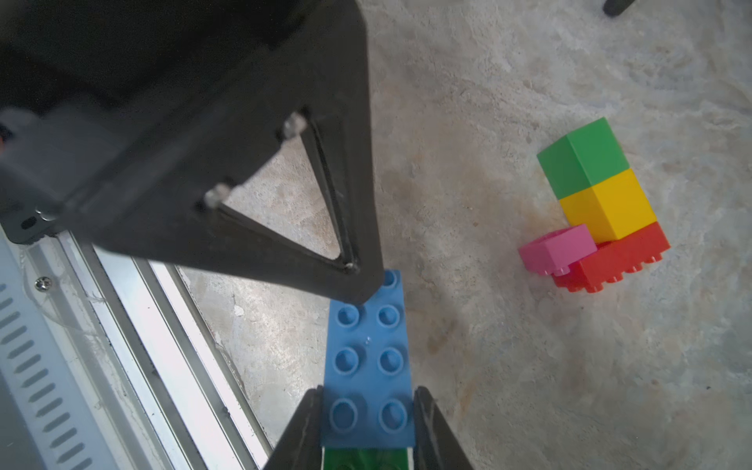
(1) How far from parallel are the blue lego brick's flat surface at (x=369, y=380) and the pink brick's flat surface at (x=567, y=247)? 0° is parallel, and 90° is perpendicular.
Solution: 31 degrees
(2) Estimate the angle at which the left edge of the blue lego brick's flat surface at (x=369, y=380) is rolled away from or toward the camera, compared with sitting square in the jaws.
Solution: 0 degrees
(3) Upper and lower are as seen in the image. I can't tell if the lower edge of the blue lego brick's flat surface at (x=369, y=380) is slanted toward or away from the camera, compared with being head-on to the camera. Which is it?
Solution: Toward
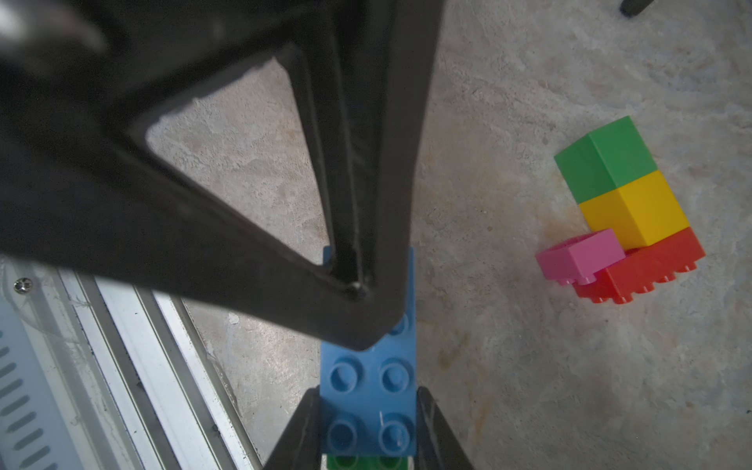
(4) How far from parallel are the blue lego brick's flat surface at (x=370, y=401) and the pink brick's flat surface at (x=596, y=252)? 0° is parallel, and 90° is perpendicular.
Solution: 5 degrees
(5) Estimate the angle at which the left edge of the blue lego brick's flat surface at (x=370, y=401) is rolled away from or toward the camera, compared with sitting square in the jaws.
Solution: 5 degrees away
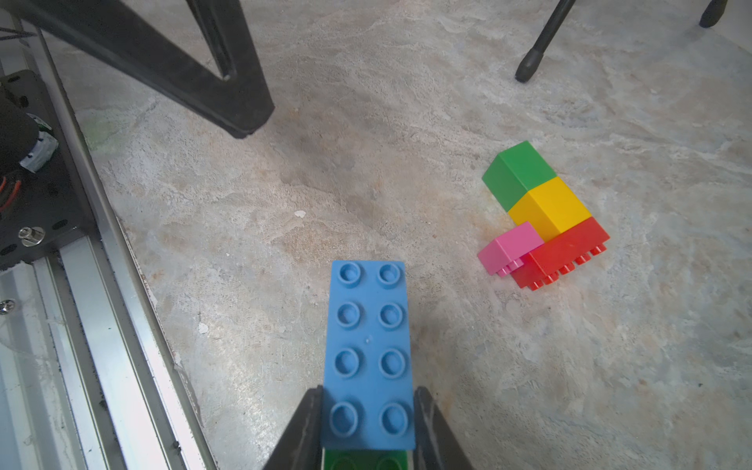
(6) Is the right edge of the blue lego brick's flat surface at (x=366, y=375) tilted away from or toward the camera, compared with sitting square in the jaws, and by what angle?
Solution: 2 degrees toward
